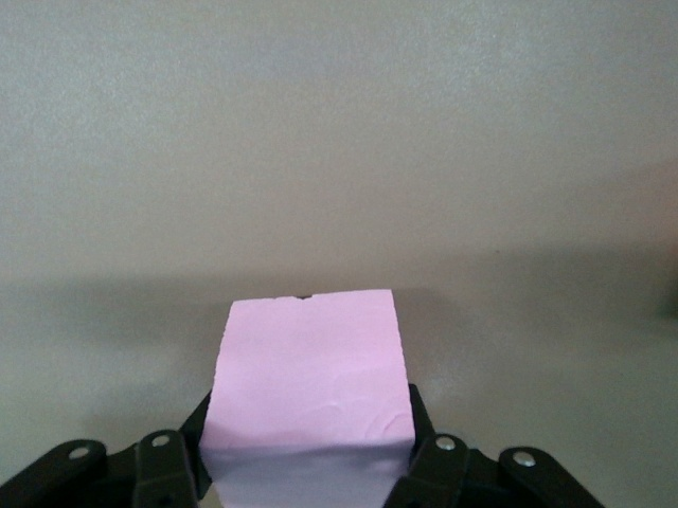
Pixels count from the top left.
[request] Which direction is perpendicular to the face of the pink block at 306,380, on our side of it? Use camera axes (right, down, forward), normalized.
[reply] (-0.05, -0.78, -0.63)
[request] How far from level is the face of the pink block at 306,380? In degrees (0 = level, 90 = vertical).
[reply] 62 degrees
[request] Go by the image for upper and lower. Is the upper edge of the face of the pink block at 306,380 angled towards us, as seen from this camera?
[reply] no
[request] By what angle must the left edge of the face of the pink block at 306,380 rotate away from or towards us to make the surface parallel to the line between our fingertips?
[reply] turn it towards us by 2 degrees
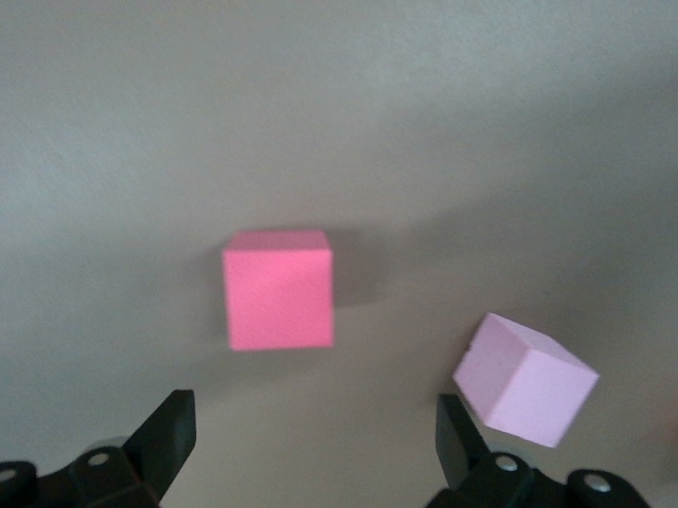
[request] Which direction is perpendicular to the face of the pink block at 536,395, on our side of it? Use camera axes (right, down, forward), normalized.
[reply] (0.05, 0.25, -0.97)
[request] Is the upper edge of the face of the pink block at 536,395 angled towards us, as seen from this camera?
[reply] yes
